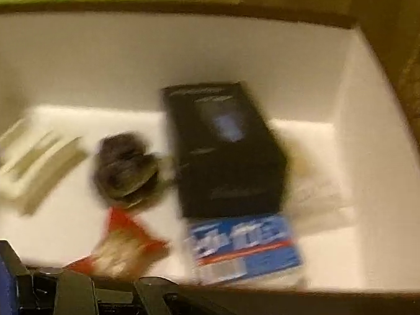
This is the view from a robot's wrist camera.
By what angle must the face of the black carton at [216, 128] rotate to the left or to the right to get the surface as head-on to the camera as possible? Turn it 5 degrees left
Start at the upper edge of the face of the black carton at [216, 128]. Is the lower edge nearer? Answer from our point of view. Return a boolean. True
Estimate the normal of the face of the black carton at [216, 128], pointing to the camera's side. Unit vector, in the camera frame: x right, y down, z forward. (0.05, -0.84, -0.55)
